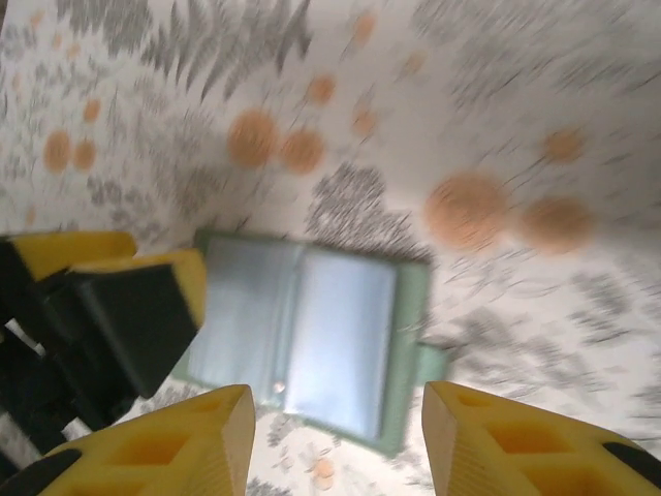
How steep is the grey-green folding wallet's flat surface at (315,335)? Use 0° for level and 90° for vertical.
0 deg
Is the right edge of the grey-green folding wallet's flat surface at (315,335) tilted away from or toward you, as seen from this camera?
toward
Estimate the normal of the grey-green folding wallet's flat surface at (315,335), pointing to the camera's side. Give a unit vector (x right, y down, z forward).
(-0.43, -0.06, -0.90)
